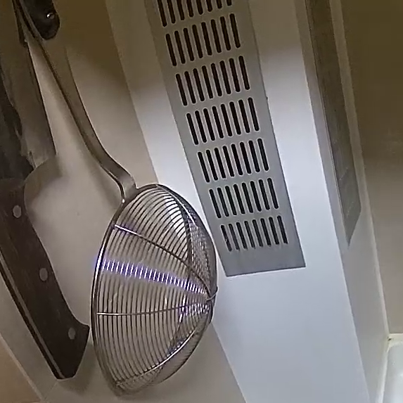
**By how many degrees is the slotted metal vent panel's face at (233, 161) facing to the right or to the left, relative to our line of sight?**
left by 19 deg

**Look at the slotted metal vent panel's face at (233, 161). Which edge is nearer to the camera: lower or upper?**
upper

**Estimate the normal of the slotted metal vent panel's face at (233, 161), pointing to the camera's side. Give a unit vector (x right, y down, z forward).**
(-0.34, 0.43, -0.84)

